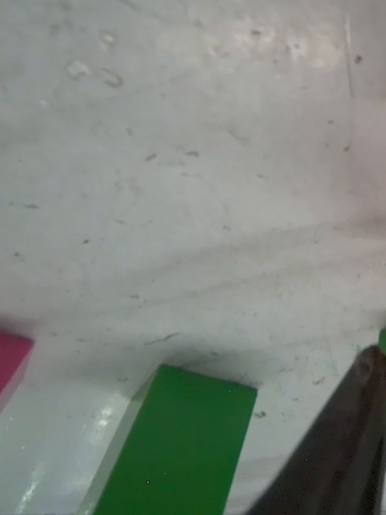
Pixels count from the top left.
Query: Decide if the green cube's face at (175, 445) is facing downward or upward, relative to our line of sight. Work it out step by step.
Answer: Normal (right, down, forward): [0.26, -0.44, -0.86]
Result: Up
